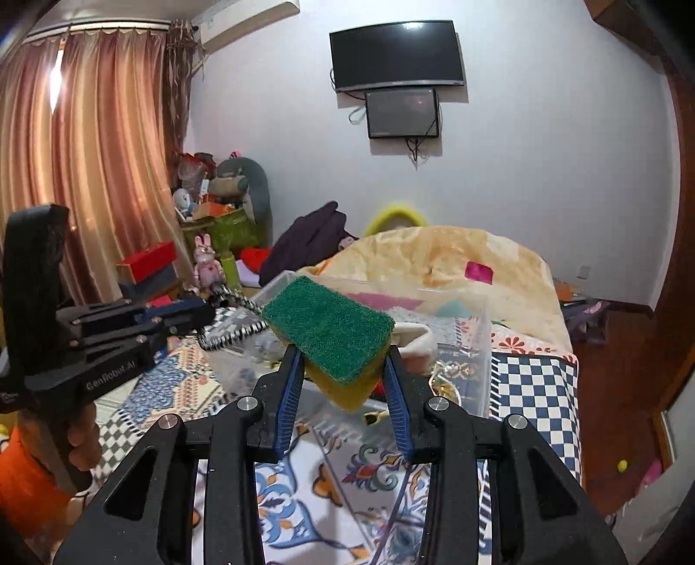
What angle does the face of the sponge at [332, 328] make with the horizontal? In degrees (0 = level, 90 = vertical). 17 degrees
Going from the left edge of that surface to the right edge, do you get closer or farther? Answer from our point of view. Closer
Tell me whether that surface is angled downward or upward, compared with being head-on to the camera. Up
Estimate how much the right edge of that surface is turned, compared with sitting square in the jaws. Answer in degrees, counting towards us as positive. 9
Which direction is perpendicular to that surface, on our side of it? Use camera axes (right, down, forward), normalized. [-0.14, -0.70, -0.70]
